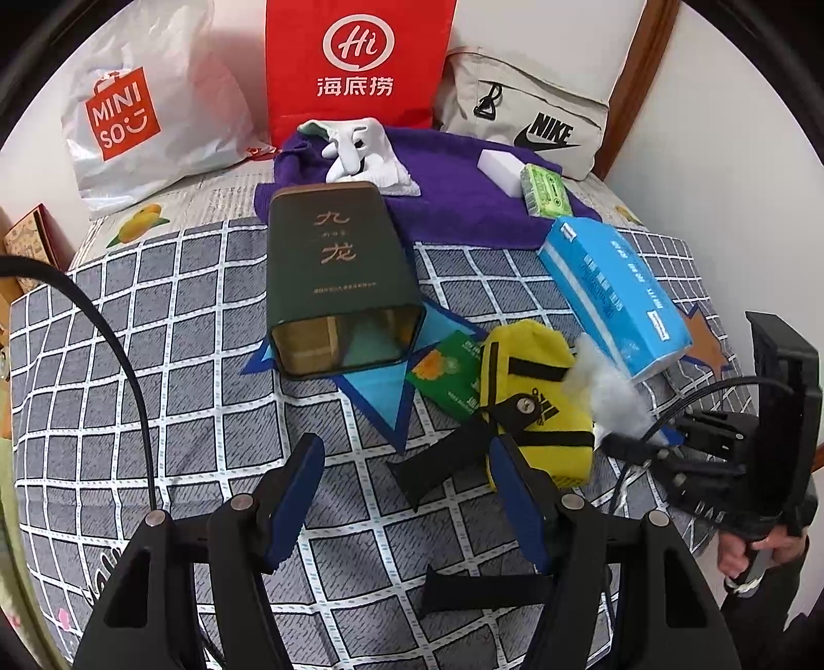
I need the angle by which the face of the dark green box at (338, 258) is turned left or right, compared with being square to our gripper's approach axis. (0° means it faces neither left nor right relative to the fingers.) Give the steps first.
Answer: Normal (right, down, forward): (0.17, -0.54, -0.82)
Fingers: (-0.03, -0.19, 0.98)
Result: right by 11°
